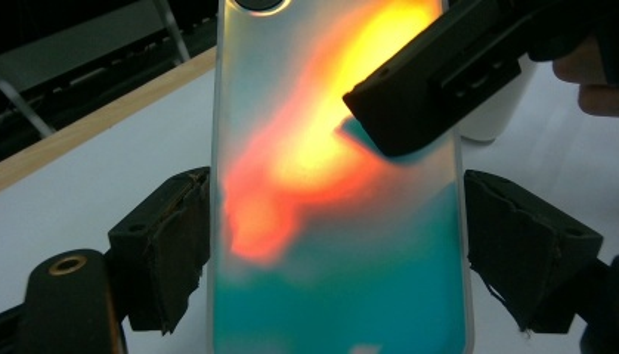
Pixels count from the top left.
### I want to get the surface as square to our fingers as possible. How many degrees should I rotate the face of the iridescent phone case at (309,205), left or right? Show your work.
Normal (right, down, forward): [0.06, -0.18, -0.98]
Fingers: [-0.01, -0.30, 0.95]
Result: turn it 3° left

